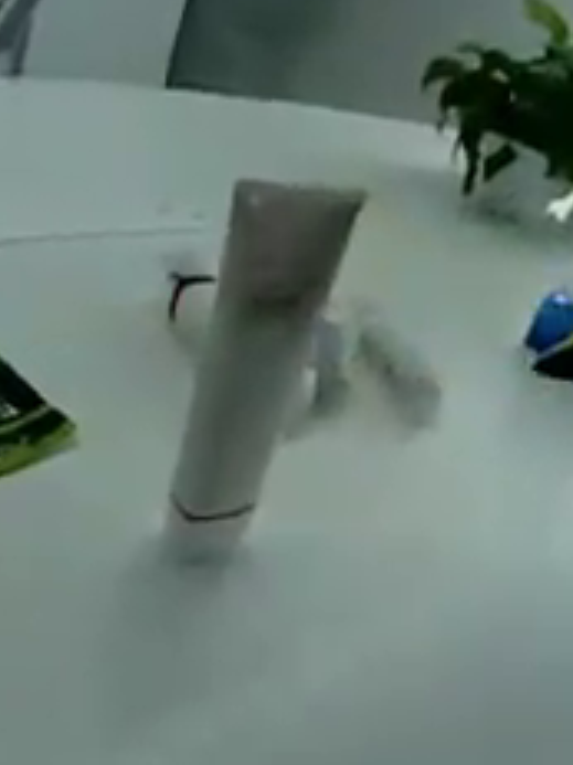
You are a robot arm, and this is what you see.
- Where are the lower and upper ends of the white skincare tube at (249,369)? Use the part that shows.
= (198,562) and (302,176)
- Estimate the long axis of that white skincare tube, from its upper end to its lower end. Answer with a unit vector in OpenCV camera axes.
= [-0.25, 0.82, 0.52]
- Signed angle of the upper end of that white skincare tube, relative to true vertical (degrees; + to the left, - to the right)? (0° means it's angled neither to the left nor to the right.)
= 2
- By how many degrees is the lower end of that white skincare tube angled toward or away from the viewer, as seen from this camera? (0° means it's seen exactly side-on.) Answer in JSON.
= {"direction": "away", "degrees": 34}
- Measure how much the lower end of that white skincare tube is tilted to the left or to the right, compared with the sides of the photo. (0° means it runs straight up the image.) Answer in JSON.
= {"direction": "left", "degrees": 15}
